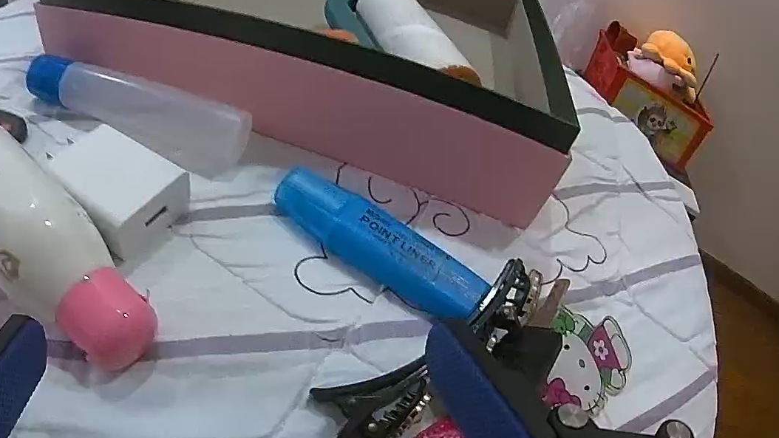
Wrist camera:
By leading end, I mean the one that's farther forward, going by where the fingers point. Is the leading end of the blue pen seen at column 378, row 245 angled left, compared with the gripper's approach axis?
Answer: yep
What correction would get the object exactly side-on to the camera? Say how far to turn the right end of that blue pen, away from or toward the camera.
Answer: turn it away from the camera by 6°
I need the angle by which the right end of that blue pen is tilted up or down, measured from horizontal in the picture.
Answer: down by 35°
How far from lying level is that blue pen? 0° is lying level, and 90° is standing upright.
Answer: 3°
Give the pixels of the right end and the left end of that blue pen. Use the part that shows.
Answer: column 472, row 312 and column 282, row 179
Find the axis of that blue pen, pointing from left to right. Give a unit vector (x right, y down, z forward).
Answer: [0.83, 0.55, -0.11]
